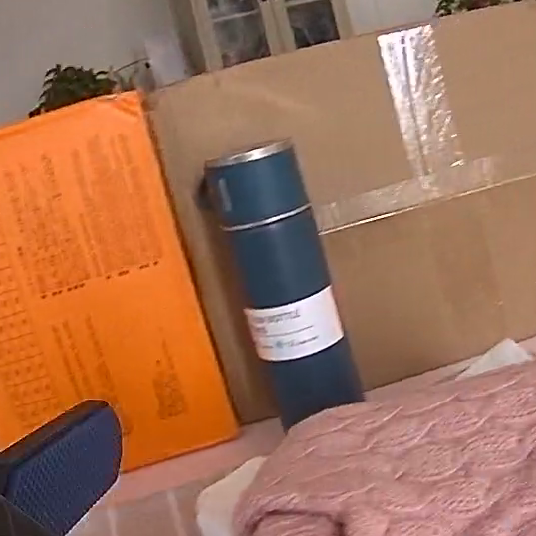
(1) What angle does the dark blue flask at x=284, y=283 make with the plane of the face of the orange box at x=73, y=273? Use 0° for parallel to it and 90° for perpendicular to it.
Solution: 2 degrees
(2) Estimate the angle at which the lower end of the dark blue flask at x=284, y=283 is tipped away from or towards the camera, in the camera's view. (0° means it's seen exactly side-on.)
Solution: 15 degrees away
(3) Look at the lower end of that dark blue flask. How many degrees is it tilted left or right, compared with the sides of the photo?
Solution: 15 degrees right
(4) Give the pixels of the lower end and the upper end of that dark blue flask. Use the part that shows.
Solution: x=320, y=417 and x=250, y=149
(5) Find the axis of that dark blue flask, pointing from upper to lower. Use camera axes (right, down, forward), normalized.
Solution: x=0.25, y=0.94, z=0.22
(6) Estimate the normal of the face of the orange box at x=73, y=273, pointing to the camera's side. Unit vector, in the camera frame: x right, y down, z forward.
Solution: x=0.13, y=0.17, z=-0.98
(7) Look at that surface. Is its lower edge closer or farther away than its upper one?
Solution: farther away
